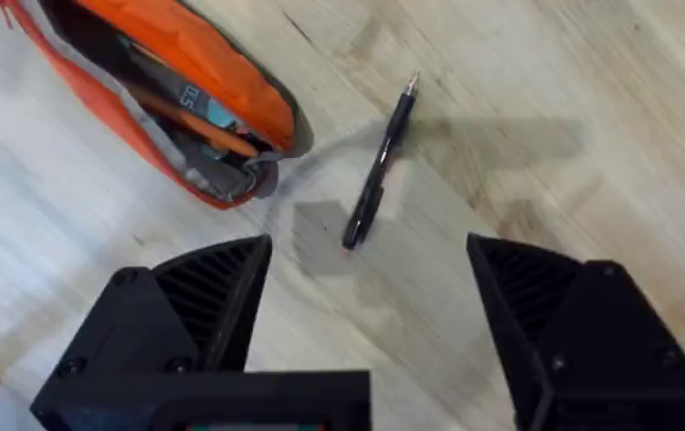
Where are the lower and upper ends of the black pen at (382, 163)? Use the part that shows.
(349, 250) and (418, 72)
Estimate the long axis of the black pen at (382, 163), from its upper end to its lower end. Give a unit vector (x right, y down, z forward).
[-0.34, 0.92, 0.21]
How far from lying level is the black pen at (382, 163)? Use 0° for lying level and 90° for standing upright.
0 deg
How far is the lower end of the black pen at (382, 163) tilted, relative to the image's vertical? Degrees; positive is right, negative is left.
-21
